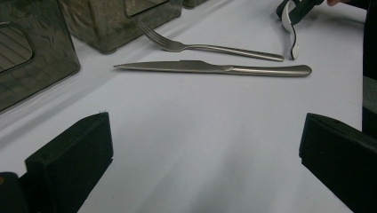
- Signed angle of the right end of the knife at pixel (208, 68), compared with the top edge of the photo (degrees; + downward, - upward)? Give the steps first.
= Ends: right (311, 73); left (114, 64)
Result: 3
